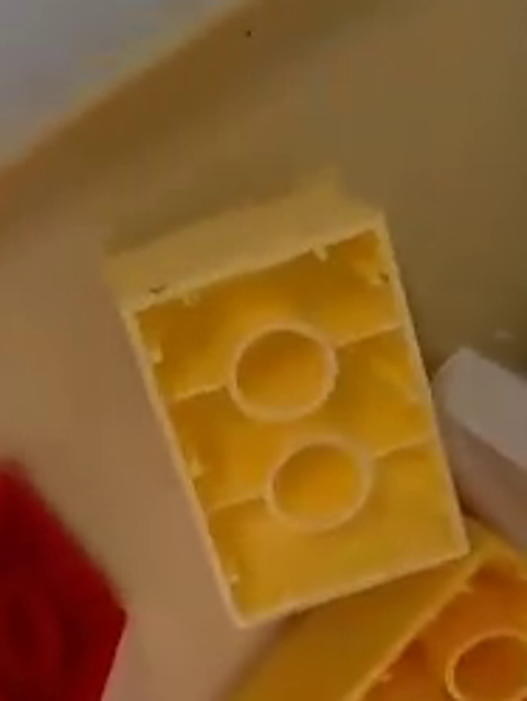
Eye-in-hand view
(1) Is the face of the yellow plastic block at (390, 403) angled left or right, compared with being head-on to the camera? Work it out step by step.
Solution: Normal (right, down, forward): (0.11, 0.34, -0.93)
Result: right
